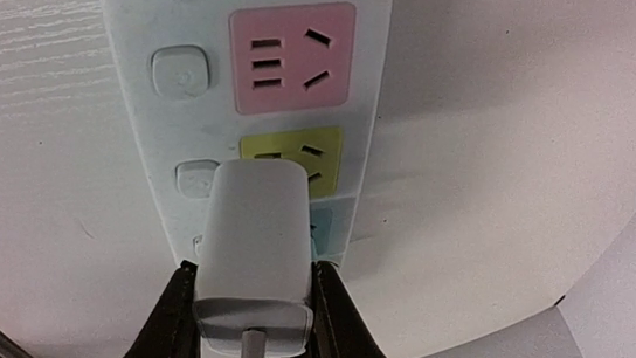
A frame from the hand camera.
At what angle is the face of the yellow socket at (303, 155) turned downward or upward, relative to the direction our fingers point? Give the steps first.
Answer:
Normal (right, down, forward): (0.25, 0.71, -0.66)
Fingers: (-0.14, -0.64, 0.75)
Result: Down by 6°.
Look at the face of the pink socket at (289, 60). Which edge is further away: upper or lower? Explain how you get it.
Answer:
Normal (right, down, forward): (0.24, 0.72, -0.65)
Result: Lower.
